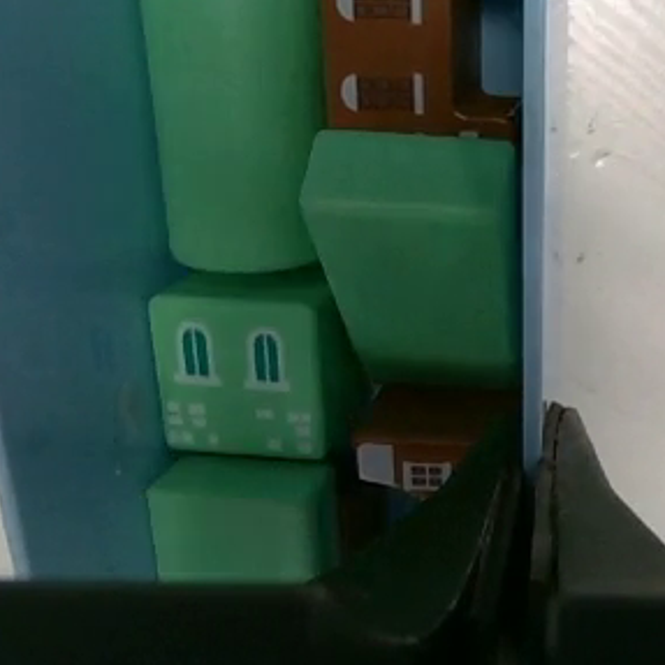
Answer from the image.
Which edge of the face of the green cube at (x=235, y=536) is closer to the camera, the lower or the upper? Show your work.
Normal (right, down, forward): x=-0.26, y=0.34, z=-0.90
Result: The upper edge
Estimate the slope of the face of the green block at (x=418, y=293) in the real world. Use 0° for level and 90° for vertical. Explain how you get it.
Normal (right, down, forward): x=-0.23, y=0.76, z=-0.61
Up: x=-0.05, y=0.33, z=-0.94
Result: 33 degrees
